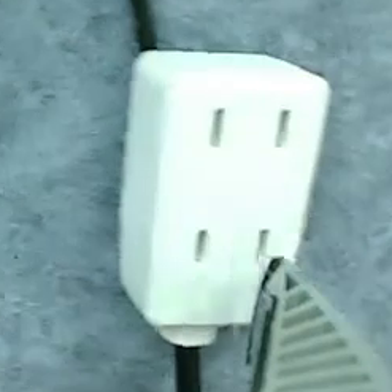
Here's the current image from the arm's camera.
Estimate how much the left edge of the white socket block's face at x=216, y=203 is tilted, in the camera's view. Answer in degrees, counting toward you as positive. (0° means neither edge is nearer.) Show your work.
Normal (right, down, forward): x=0.24, y=0.35, z=-0.90
Result: 17

